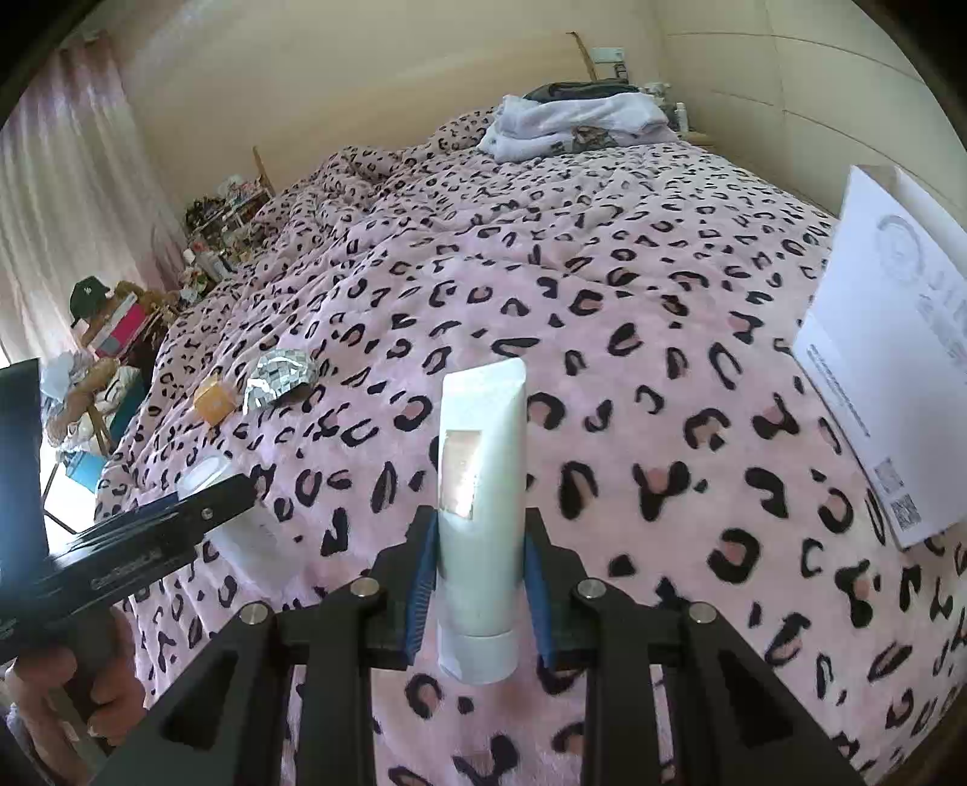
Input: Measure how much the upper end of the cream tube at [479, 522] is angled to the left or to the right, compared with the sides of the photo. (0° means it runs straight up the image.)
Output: 2° to the right
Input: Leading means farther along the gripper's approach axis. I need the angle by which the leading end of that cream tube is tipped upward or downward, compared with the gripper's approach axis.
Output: 74° upward
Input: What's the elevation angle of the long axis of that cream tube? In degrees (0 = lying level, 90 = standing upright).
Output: 33°
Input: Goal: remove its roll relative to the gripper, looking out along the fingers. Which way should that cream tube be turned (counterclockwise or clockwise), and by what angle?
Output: turn it 1° counterclockwise
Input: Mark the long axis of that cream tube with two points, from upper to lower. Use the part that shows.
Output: [483, 357] and [474, 684]
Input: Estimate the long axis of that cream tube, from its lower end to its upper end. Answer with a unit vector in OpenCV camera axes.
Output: (0.02, -1.00, 0.08)
